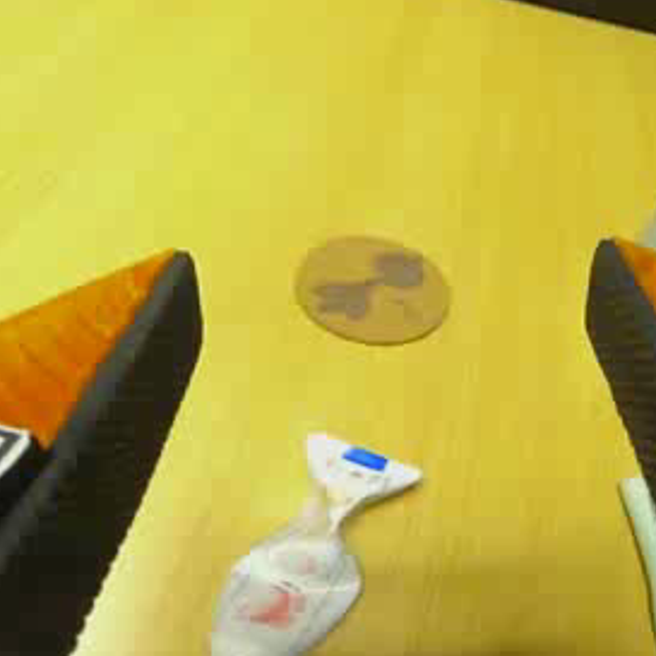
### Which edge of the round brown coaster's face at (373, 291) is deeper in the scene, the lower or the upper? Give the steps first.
Normal (right, down, forward): x=0.17, y=-0.53, z=-0.83
Result: Upper.

